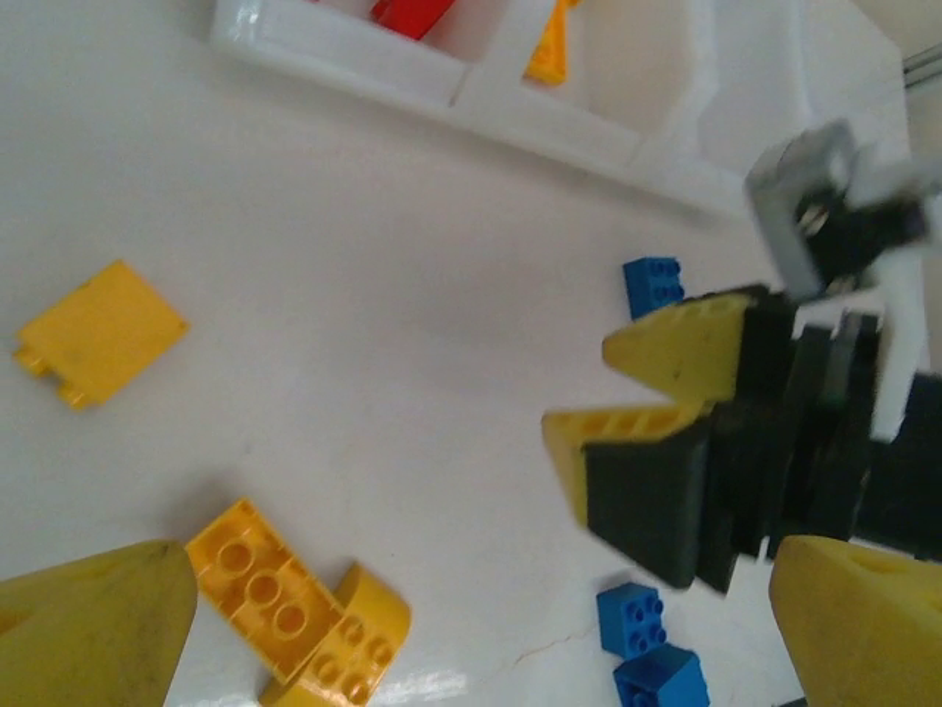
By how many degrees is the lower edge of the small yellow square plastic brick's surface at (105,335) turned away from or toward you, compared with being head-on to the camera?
8° toward

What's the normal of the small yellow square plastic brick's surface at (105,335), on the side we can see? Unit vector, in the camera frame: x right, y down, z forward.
x=0.56, y=-0.11, z=-0.82

